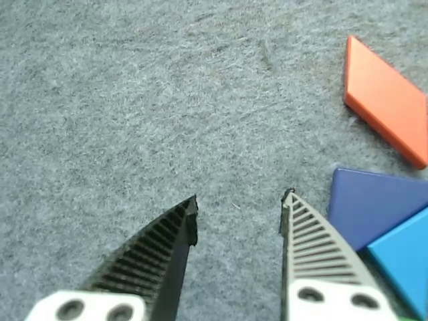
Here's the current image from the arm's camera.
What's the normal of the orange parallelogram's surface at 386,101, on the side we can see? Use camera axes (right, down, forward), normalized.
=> [-0.19, -0.26, -0.95]
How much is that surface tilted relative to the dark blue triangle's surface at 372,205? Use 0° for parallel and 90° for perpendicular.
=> 1 deg
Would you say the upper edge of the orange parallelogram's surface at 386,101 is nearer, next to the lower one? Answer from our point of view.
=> No
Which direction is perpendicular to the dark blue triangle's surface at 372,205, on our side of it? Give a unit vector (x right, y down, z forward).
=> [-0.20, -0.24, -0.95]
